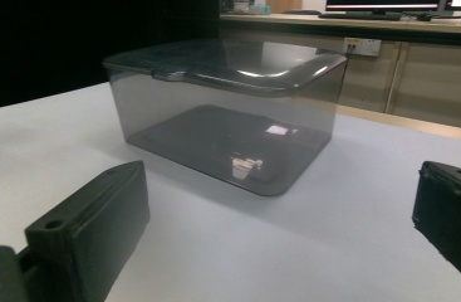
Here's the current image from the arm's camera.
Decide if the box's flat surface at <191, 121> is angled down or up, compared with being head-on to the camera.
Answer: down
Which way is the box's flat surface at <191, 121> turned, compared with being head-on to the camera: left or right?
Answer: left
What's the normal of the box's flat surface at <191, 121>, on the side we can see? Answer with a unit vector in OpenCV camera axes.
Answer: (-0.59, 0.43, -0.68)
